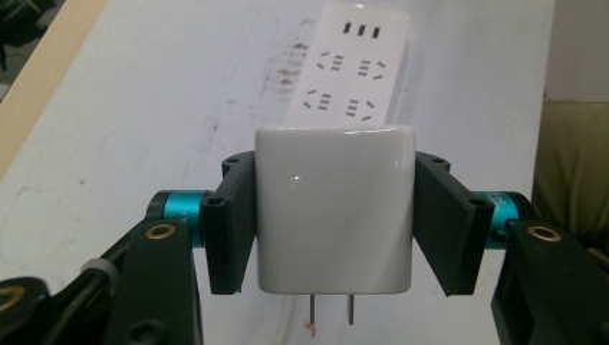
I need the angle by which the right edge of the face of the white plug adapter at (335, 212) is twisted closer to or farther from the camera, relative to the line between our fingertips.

3 degrees closer

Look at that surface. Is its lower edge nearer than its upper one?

nope

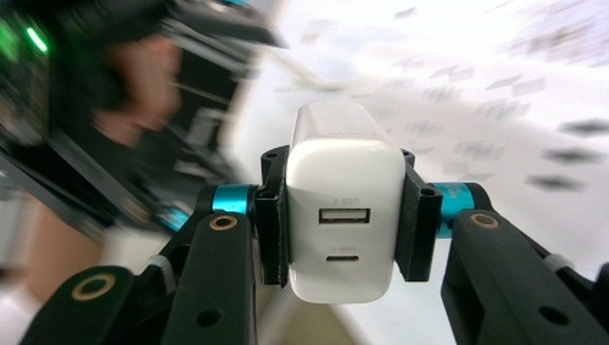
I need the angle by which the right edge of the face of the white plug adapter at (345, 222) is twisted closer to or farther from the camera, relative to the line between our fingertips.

1 degree closer

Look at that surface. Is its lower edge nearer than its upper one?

nope

